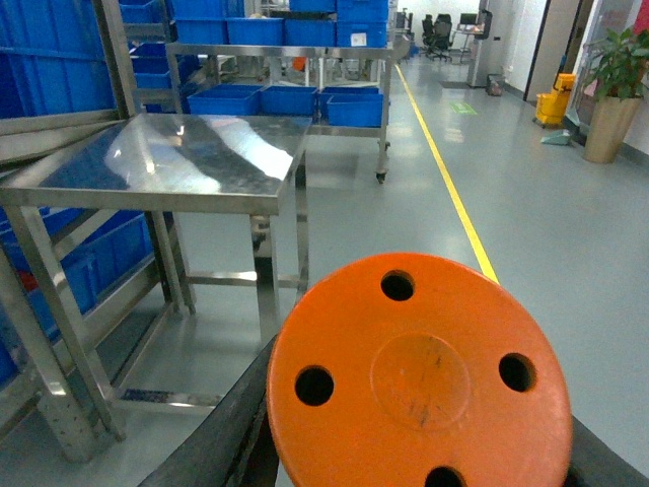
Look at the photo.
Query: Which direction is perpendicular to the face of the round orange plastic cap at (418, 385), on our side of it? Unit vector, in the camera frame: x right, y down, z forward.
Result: x=-0.04, y=-0.30, z=-0.95
